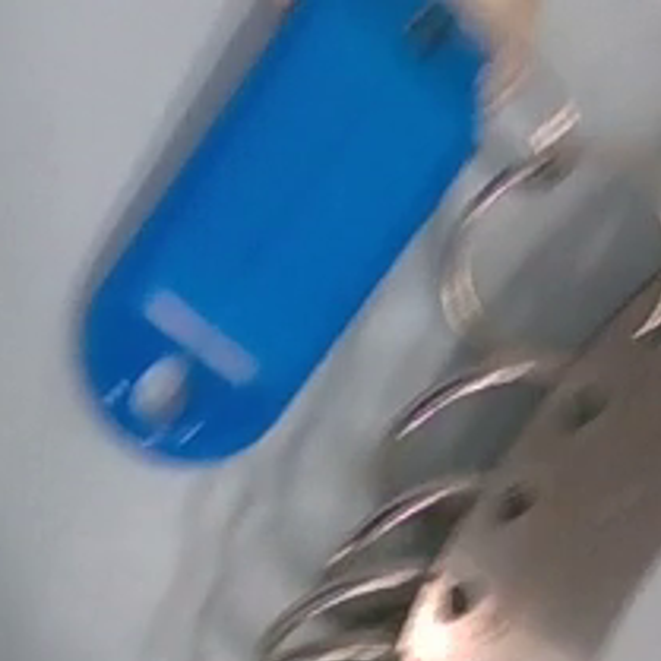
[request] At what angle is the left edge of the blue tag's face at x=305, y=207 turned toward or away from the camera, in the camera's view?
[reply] 24 degrees toward the camera
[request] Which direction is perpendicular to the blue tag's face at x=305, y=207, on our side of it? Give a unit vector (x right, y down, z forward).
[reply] [0.41, 0.18, -0.89]
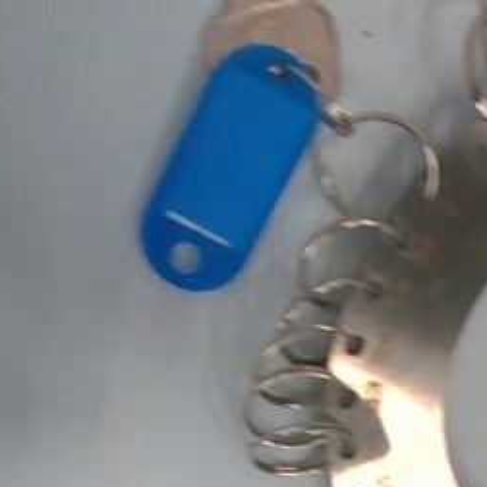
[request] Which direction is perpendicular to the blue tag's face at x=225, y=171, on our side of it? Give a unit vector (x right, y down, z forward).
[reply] [0.10, 0.07, -0.99]
